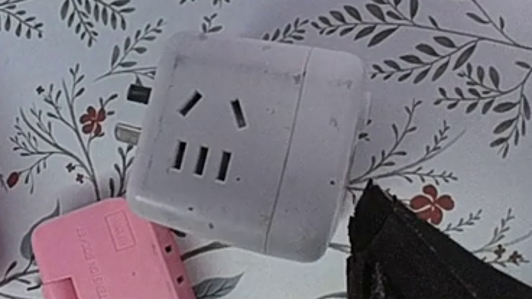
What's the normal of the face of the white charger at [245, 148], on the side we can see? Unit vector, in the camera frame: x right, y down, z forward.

(-0.21, -0.01, -0.98)

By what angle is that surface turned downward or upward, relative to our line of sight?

Upward by 1 degree.

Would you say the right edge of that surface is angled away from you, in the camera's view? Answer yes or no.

No.

